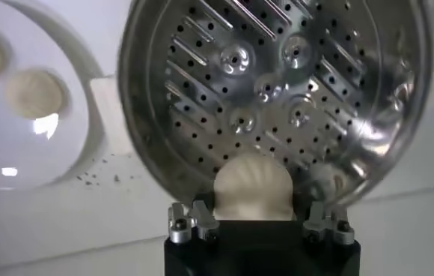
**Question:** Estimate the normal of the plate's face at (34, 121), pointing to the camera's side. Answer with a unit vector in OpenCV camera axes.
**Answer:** x=-0.07, y=0.34, z=-0.94

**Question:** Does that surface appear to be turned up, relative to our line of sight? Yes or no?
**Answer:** no

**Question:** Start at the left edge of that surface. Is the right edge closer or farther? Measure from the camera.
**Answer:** closer

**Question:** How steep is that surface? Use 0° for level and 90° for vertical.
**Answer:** 3°

